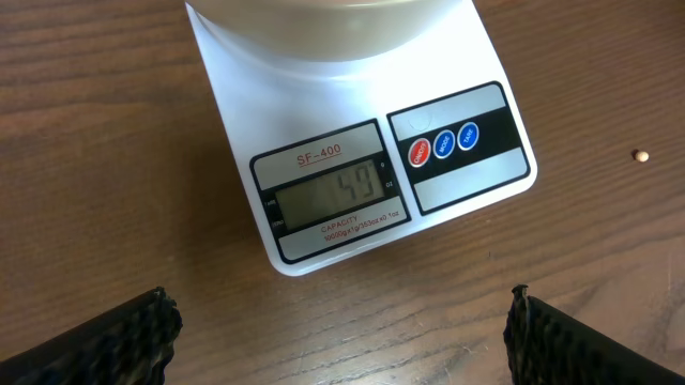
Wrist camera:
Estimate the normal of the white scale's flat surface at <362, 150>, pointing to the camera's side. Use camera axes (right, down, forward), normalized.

x=0.12, y=-0.04, z=-0.99

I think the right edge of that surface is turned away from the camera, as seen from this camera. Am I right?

Yes.

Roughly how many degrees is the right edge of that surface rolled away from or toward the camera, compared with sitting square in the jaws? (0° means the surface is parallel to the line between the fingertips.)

Away by 7 deg.

